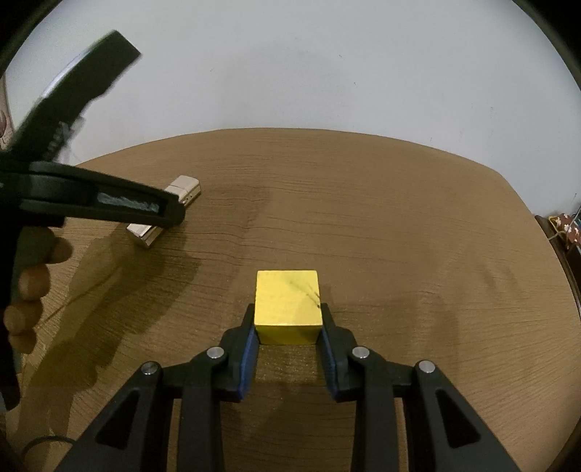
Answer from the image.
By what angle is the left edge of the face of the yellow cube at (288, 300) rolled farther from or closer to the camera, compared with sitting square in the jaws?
Farther from the camera by 1°

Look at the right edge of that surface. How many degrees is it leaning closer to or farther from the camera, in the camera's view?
Closer to the camera by 1°

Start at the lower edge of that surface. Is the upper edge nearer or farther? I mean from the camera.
Farther

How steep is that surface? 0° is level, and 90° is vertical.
3°

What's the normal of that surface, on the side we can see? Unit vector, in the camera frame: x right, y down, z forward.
x=-0.01, y=-0.72, z=-0.69

